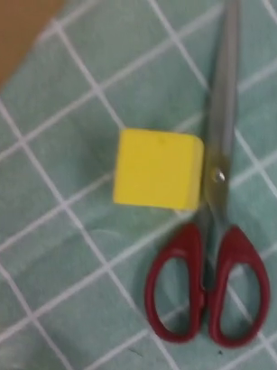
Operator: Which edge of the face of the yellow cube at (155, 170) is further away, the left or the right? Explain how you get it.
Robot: Normal (right, down, forward): (-0.27, -0.06, -0.96)
Result: Left.
